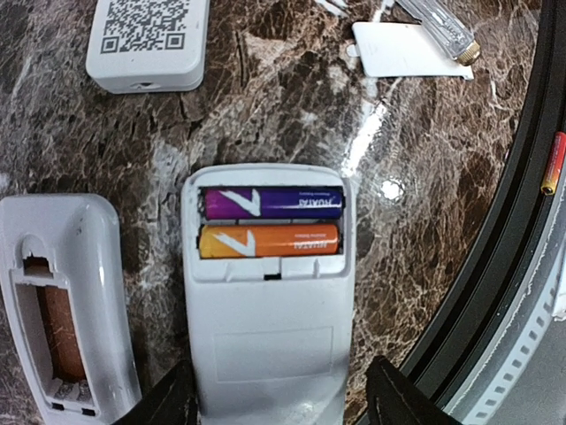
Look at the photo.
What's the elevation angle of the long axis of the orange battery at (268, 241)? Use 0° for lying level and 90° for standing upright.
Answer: 0 degrees.
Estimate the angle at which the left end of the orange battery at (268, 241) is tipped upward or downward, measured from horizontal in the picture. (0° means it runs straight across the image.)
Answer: Down by 2 degrees.
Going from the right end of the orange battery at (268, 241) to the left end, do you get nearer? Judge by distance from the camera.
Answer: Yes.
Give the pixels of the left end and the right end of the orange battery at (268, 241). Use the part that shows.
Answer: (199, 244) and (338, 238)
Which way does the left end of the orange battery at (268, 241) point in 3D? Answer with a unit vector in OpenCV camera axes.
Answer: [-0.98, 0.03, -0.21]
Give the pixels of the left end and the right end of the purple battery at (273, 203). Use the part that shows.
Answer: (204, 205) and (342, 202)
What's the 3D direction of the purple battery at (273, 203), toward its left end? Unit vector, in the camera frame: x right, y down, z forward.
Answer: [-0.98, 0.03, -0.20]
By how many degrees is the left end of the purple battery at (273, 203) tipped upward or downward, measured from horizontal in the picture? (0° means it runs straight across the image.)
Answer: Down by 1 degree.
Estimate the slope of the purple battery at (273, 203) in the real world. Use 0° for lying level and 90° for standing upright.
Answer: 0 degrees.
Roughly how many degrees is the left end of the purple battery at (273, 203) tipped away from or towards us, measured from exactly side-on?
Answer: Towards by 10 degrees.
